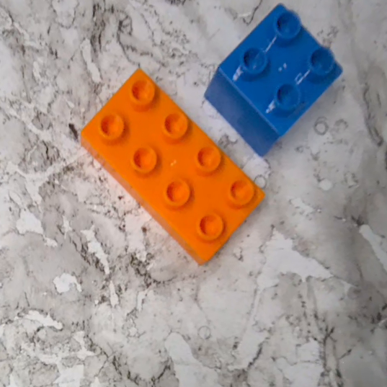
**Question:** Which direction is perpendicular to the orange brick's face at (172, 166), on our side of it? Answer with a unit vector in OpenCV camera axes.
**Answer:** (0.23, -0.29, -0.93)

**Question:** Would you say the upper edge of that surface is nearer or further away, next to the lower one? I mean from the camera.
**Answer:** further away

